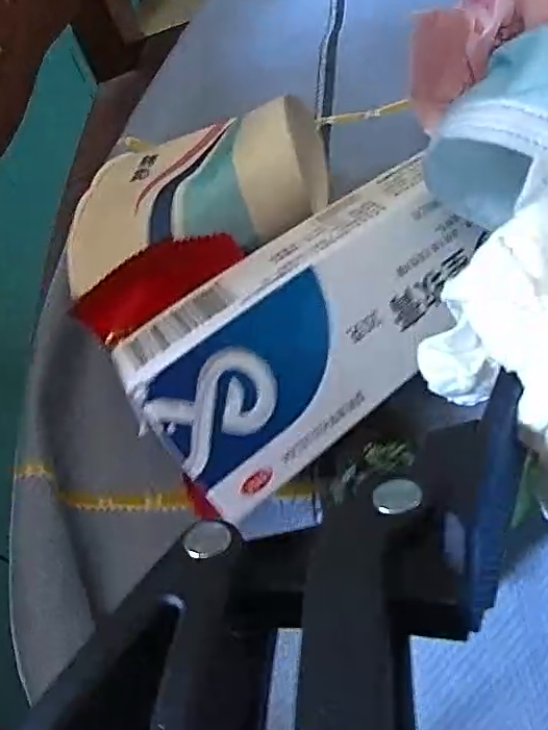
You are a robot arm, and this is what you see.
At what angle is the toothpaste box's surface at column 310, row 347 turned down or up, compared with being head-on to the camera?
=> 1° down.
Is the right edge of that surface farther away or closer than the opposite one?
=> Farther away.
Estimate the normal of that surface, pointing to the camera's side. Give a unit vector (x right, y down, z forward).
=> x=0.18, y=0.05, z=-0.98
